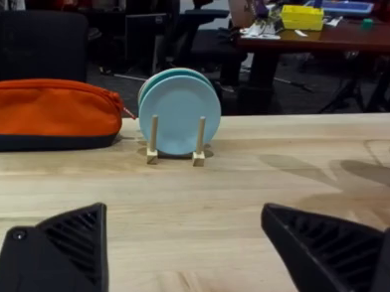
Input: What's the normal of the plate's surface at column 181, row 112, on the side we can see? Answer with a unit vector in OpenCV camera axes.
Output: [0.13, 0.35, -0.93]
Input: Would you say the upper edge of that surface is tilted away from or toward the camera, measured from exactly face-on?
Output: toward
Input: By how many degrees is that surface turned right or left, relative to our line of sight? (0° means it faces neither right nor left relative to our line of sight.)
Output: 6 degrees right
